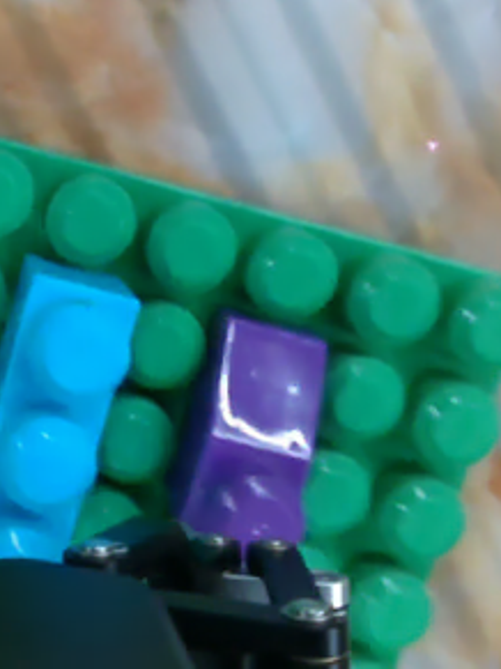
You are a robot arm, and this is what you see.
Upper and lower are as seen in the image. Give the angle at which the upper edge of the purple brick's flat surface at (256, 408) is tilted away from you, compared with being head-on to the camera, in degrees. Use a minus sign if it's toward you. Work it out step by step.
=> Normal (right, down, forward): x=0.37, y=-0.12, z=-0.92
Result: 4
